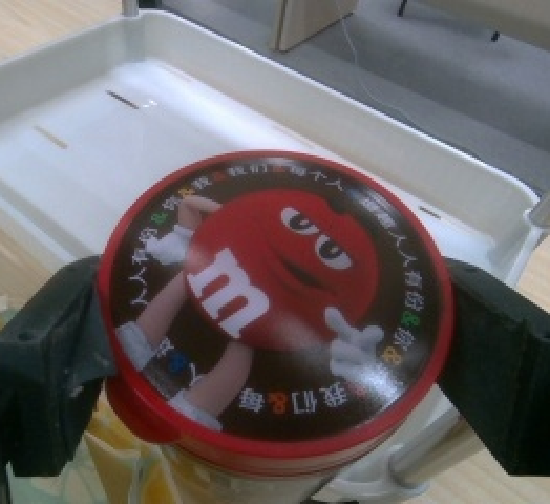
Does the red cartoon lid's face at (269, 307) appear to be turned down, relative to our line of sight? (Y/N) N
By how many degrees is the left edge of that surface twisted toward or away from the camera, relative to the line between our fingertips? 0 degrees
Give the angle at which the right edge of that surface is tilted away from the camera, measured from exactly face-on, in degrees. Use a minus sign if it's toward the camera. 6
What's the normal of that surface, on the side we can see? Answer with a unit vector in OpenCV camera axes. [0.10, -0.55, -0.83]
